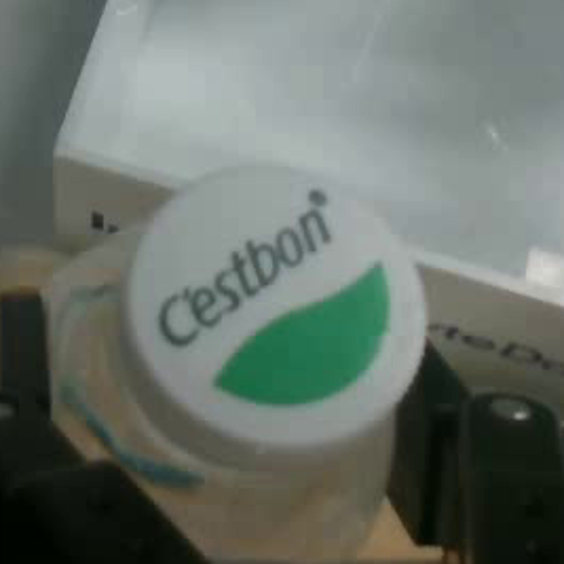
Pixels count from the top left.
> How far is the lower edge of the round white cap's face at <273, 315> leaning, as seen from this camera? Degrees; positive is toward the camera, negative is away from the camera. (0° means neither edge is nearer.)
23
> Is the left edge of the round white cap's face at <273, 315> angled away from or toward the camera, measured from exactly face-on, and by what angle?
Toward the camera by 11 deg
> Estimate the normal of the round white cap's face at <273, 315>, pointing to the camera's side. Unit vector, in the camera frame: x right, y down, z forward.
(0.18, -0.41, -0.90)
